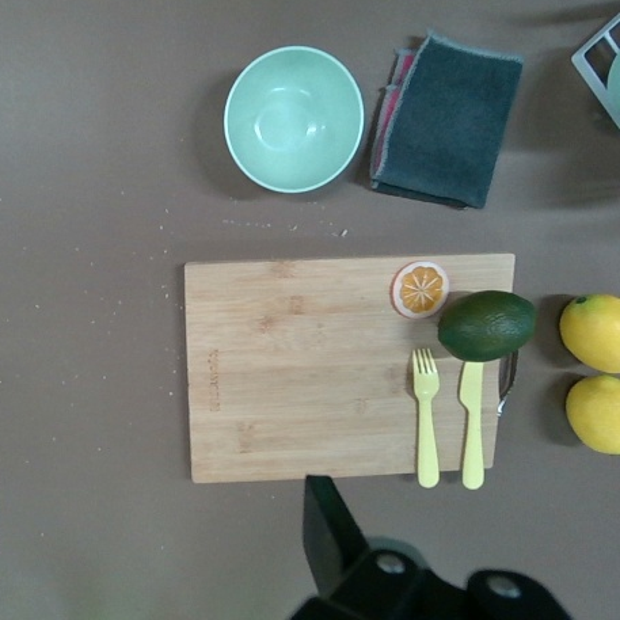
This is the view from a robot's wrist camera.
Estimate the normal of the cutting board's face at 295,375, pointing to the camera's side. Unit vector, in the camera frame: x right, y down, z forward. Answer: (0.24, 0.24, -0.94)
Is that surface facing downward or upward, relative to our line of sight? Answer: downward
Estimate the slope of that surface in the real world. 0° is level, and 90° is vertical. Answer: 0°
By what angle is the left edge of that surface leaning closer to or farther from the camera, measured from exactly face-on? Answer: 13° closer to the camera
